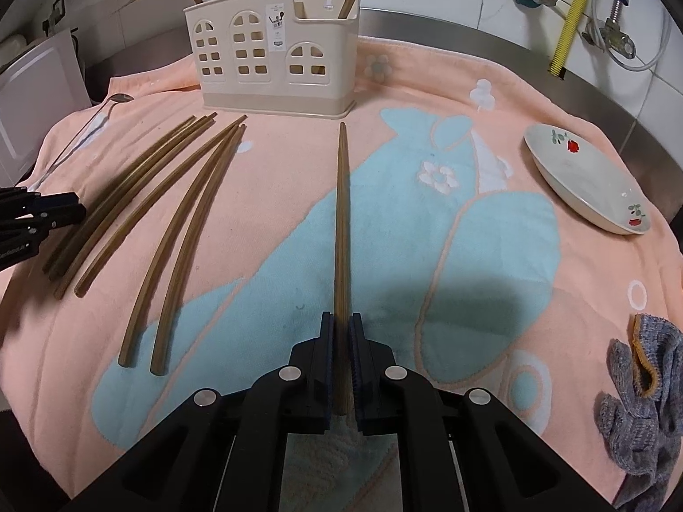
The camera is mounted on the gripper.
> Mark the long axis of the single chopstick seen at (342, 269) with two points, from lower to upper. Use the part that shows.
(340, 415) and (343, 122)
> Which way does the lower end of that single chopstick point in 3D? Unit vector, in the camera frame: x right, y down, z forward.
x=-0.01, y=0.80, z=-0.60
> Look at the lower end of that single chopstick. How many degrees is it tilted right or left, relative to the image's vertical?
1° left
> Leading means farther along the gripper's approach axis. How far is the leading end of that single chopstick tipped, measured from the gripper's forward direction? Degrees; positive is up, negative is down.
38
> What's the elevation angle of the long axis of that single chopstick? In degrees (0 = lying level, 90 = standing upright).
1°
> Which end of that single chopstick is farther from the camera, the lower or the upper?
The upper end
